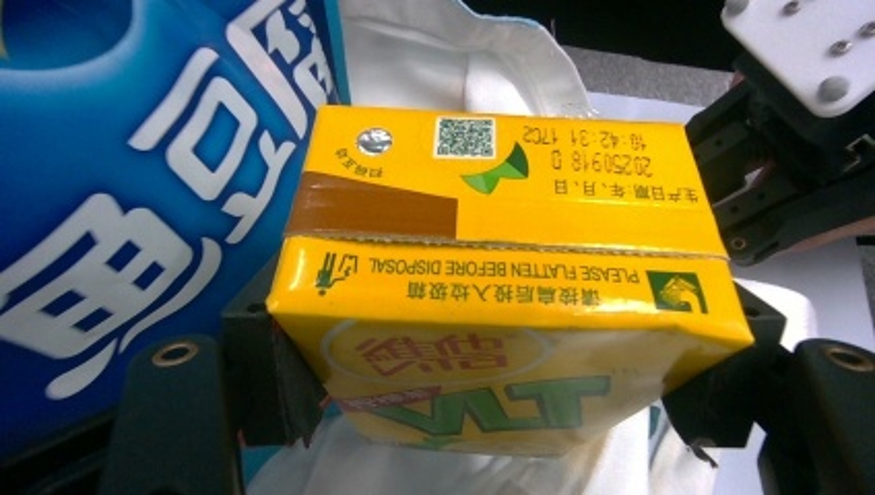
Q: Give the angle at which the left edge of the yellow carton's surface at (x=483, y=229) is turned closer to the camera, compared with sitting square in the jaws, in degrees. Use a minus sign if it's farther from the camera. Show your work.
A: Normal (right, down, forward): [0.01, -0.49, -0.87]
Line between the fingertips: [1.00, 0.00, 0.00]
Result: 0
